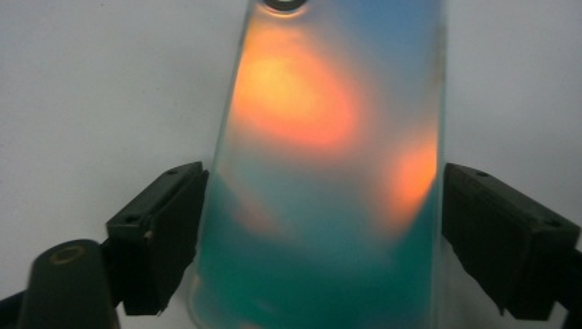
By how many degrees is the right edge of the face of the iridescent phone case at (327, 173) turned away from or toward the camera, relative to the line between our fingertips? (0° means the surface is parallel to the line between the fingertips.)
3° toward the camera.
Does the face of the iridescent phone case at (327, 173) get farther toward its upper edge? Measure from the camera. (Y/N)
Y
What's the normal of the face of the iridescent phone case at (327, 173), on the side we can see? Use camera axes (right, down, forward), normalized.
x=-0.03, y=-0.28, z=-0.96
